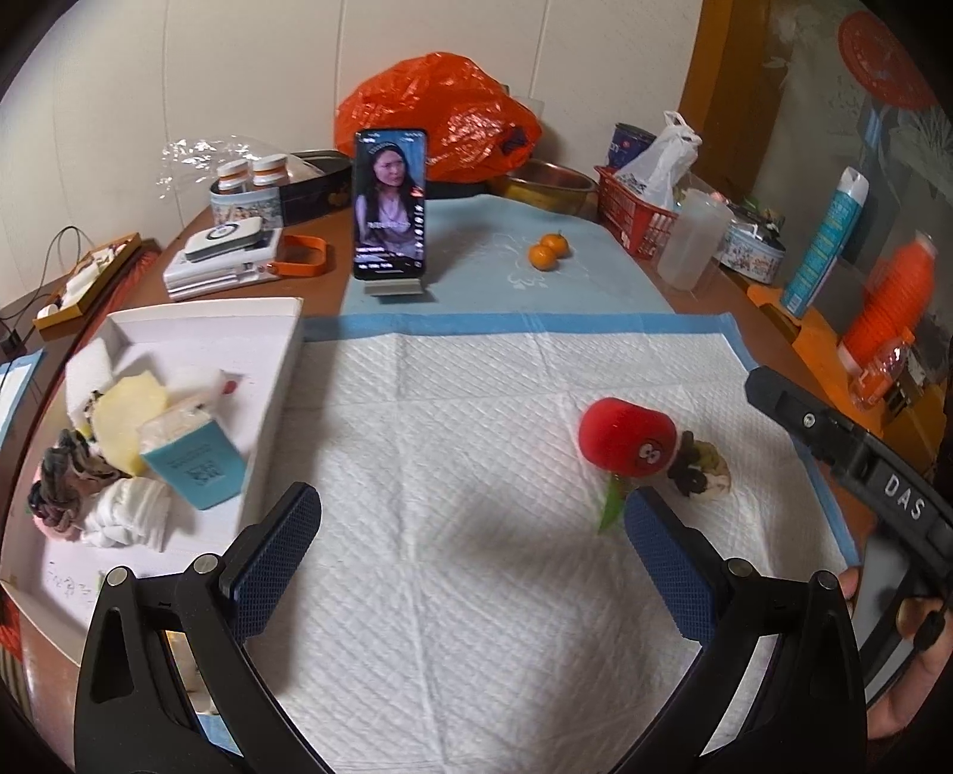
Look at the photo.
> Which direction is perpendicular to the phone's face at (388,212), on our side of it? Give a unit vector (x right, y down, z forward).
x=0.24, y=0.36, z=-0.90
